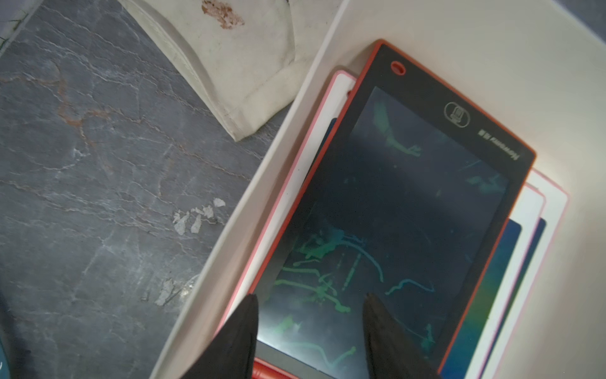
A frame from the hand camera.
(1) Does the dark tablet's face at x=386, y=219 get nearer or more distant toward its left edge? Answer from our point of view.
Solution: Nearer.
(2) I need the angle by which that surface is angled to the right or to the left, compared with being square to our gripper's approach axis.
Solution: 7 degrees to the right.
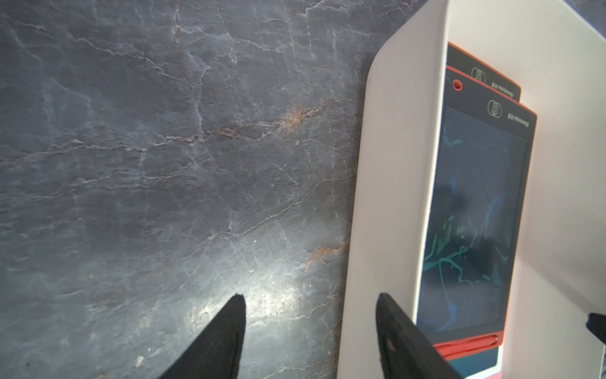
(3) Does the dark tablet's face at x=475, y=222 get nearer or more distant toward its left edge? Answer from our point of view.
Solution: Nearer.
